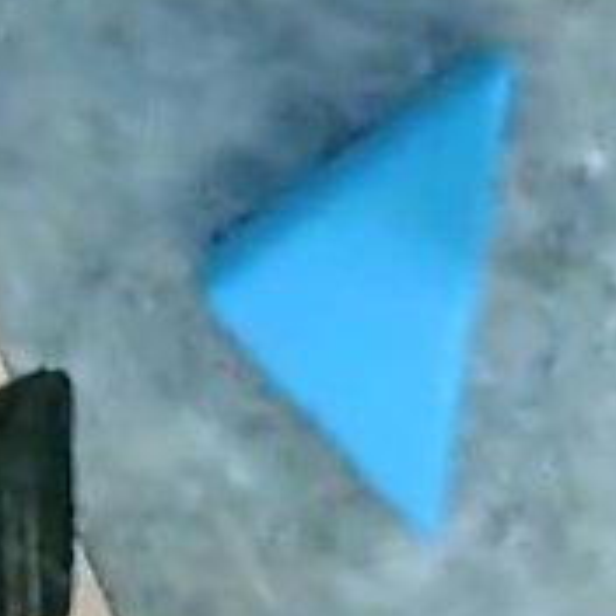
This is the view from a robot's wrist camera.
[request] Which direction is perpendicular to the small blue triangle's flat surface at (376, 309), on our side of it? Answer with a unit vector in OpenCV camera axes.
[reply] x=0.13, y=0.39, z=-0.91
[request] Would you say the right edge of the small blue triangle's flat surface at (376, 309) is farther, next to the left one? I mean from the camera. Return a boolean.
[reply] True
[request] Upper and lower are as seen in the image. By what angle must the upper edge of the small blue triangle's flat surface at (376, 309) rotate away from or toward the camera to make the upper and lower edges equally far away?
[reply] Turn it 23° away from the camera.
